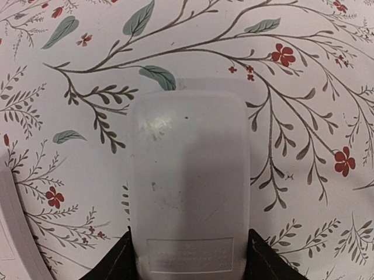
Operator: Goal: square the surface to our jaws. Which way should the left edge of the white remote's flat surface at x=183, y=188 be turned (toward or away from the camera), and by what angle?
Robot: turn it toward the camera by 1°
